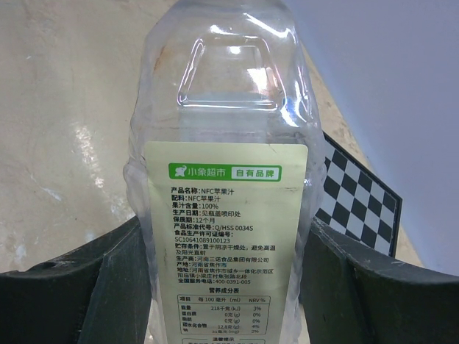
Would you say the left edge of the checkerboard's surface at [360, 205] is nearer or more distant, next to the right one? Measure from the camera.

Nearer.

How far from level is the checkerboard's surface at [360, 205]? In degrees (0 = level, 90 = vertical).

2°.

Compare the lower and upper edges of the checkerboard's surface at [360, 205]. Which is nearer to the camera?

Lower.

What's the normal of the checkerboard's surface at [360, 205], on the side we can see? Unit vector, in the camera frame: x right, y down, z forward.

(0.45, -0.36, -0.82)

